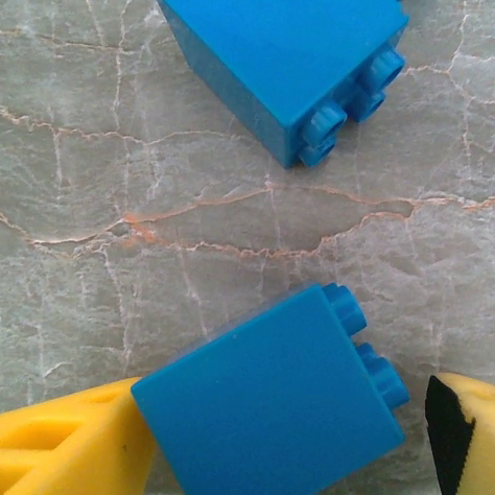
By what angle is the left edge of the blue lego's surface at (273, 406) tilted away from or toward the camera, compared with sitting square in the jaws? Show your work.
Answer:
Normal (right, down, forward): x=-0.09, y=-0.05, z=-0.99
Line between the fingertips: x=0.99, y=-0.02, z=-0.11
Result: 1 deg toward
